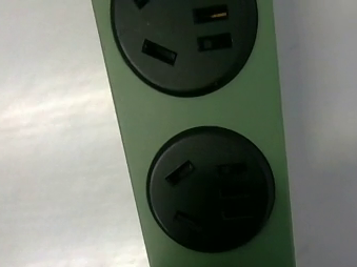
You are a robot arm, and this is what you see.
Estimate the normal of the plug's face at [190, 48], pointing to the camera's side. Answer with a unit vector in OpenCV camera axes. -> x=-0.15, y=0.09, z=-0.98
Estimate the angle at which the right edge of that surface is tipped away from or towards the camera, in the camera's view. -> 7° towards
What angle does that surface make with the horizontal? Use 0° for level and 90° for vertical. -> 3°
